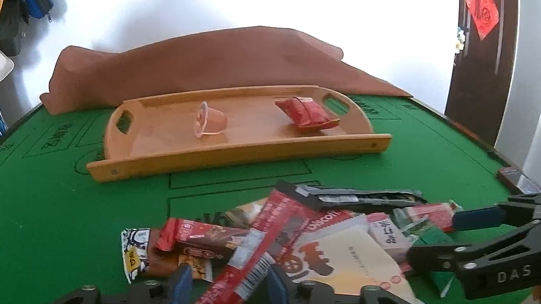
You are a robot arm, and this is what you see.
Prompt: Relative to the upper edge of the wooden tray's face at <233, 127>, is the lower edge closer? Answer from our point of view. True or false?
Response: True

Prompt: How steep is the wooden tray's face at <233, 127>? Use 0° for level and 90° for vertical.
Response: 1 degree

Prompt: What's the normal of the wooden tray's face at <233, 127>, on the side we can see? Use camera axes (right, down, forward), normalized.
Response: (0.03, -0.89, -0.45)

